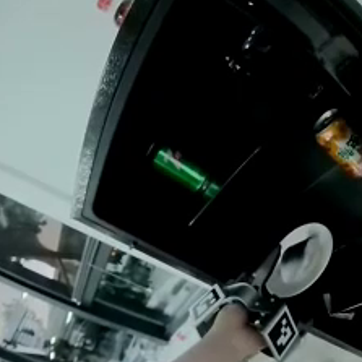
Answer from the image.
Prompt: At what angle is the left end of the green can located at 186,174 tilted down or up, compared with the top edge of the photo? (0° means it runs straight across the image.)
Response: 33 degrees up

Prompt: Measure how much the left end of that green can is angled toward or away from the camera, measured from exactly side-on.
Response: 8 degrees toward

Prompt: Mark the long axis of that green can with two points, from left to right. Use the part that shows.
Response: 155,154 and 217,194

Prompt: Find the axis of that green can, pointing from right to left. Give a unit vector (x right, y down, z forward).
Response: x=-0.84, y=-0.52, z=-0.13

